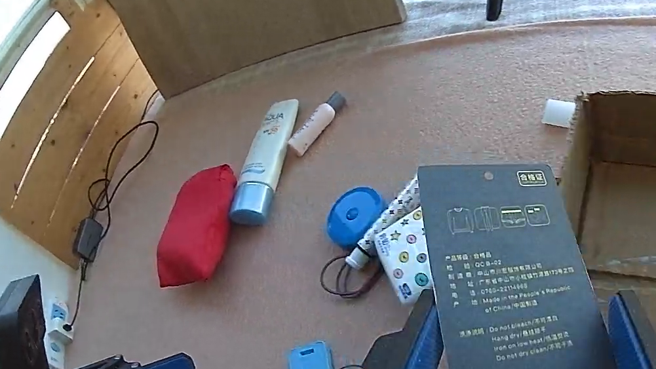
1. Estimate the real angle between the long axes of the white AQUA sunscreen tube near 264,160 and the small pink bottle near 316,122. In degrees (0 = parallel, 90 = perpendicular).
34°
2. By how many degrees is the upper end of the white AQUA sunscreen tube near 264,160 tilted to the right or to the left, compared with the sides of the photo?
18° to the right
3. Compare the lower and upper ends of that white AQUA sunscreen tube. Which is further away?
the upper end
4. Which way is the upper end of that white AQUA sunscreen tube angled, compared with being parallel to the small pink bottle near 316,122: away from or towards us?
away from us
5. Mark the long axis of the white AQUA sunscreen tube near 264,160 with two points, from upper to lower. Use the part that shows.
288,96 and 246,226
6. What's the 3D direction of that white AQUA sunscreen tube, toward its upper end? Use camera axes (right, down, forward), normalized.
(0.18, -0.83, 0.53)
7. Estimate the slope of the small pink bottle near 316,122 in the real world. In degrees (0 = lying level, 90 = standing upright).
2°
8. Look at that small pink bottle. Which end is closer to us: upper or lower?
the lower end
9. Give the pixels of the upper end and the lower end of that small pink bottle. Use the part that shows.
342,95 and 292,151
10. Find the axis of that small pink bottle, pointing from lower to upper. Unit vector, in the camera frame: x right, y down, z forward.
(0.62, -0.76, 0.17)
